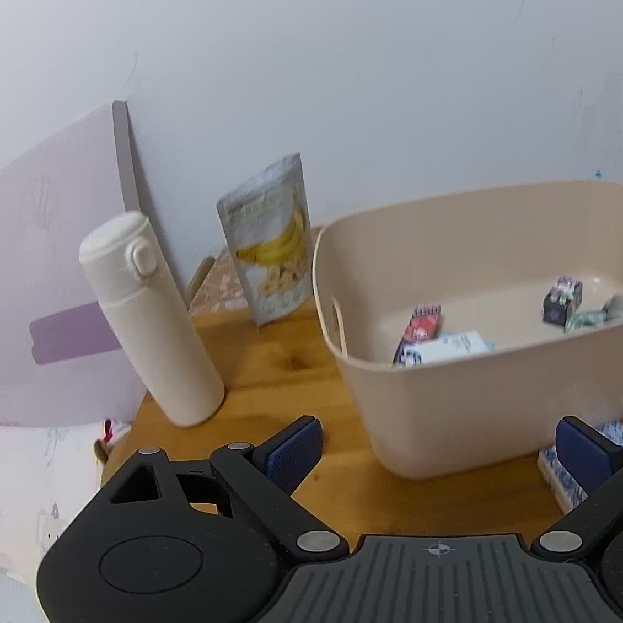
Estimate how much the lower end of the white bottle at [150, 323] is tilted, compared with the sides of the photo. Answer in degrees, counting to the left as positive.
-26
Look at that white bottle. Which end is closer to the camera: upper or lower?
upper
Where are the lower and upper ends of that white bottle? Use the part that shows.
[205, 419] and [107, 221]
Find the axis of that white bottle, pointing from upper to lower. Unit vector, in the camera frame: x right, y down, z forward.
x=0.21, y=0.79, z=0.57
